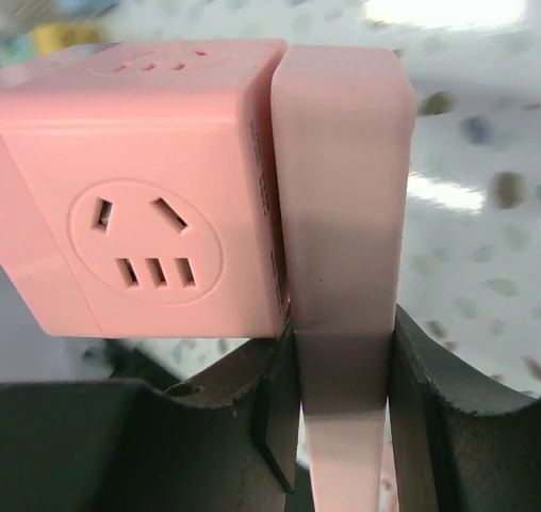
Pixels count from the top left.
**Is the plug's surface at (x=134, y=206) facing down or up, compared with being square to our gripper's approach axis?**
up

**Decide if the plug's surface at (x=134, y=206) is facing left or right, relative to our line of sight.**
left

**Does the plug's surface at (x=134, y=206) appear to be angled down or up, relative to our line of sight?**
down

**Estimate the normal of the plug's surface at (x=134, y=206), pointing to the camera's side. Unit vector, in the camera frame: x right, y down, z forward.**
(-0.12, 0.58, -0.81)

